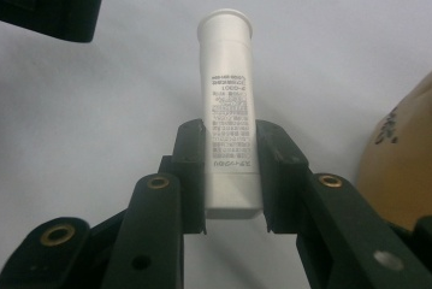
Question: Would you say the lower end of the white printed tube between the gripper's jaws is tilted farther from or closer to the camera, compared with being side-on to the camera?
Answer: closer

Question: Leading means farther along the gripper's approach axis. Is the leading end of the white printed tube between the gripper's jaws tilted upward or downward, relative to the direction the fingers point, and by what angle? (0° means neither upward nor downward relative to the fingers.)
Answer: 53° up

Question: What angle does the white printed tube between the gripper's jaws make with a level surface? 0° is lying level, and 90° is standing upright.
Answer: 13°

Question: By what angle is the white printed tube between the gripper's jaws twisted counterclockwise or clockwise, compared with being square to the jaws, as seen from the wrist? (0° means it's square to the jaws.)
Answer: 3° CCW

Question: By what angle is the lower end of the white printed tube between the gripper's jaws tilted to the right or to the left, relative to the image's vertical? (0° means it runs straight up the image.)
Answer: 4° right

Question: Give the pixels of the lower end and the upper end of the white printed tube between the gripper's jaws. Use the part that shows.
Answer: [236, 218] and [222, 9]

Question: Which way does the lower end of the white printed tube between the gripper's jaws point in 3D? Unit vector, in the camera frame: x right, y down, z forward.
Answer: x=0.04, y=0.94, z=-0.33

